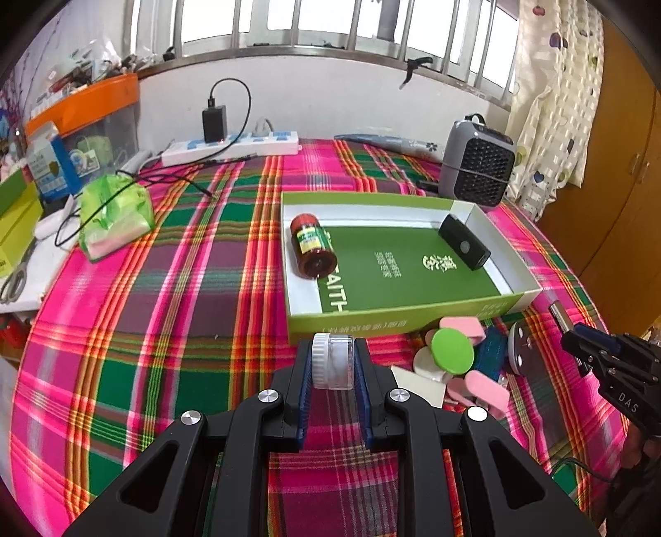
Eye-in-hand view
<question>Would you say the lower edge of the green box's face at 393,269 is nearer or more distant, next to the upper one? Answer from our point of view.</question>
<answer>nearer</answer>
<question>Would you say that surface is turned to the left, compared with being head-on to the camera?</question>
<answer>nope</answer>
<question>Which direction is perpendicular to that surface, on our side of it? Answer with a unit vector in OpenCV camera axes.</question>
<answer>(0.11, -0.69, -0.71)</answer>
